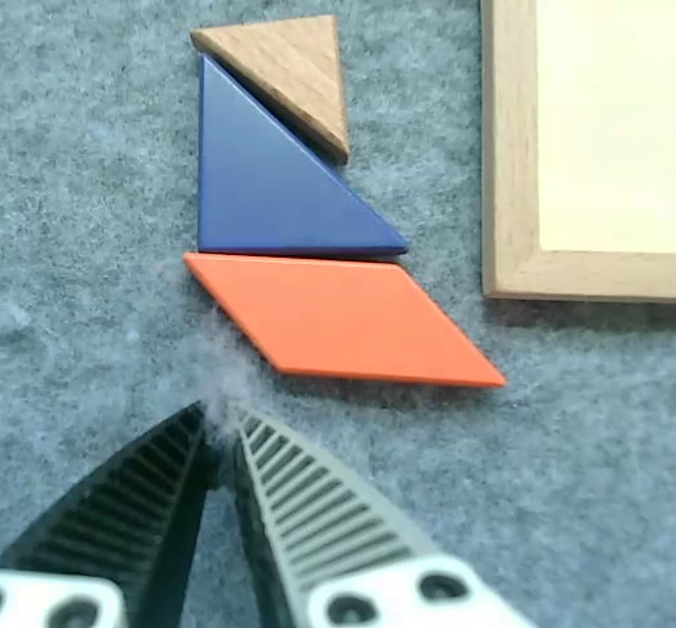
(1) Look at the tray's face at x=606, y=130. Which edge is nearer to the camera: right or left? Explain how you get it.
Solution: Normal (right, down, forward): (0.11, -0.13, -0.99)
Result: The left edge
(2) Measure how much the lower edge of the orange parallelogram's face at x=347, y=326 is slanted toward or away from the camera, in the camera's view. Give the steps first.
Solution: Normal (right, down, forward): (0.09, -0.14, -0.99)
Result: 7° toward the camera
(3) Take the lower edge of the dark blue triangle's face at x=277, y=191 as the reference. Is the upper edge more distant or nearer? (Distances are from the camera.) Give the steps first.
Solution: Normal (right, down, forward): (0.07, -0.11, -0.99)
Result: More distant
